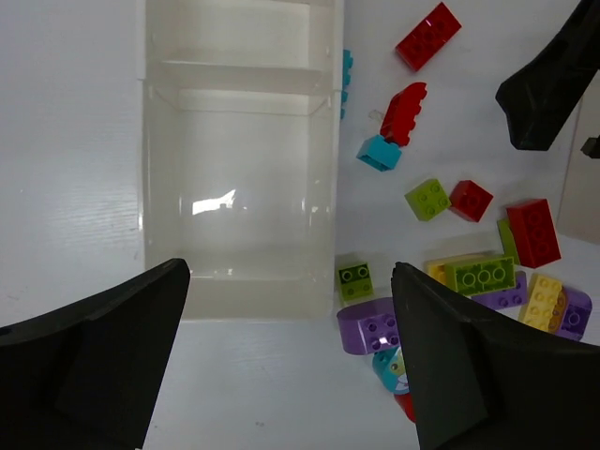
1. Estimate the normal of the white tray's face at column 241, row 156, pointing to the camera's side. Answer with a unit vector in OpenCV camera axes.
[0.15, 0.07, -0.99]
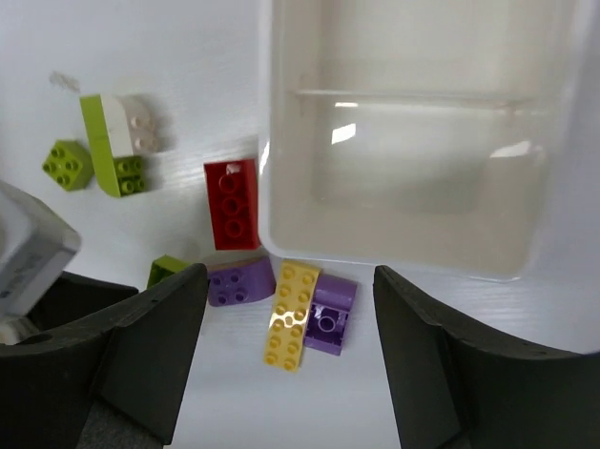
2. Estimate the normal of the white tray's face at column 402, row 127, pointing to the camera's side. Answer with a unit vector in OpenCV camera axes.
[-0.22, 0.20, -0.95]
